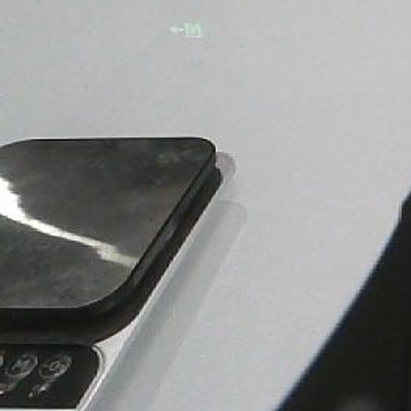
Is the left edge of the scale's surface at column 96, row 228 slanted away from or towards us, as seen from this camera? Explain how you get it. Normal (right, down, forward): [-0.20, -0.82, -0.54]
Result: away
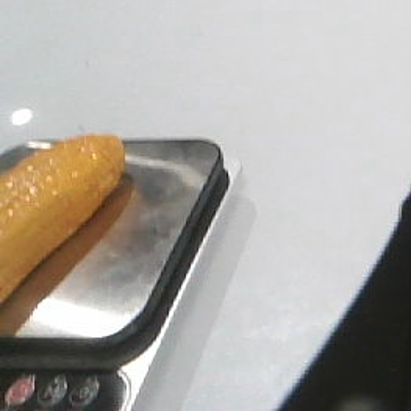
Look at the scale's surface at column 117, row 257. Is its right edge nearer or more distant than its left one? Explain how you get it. Normal (right, down, forward): [-0.24, -0.72, -0.65]
Result: nearer
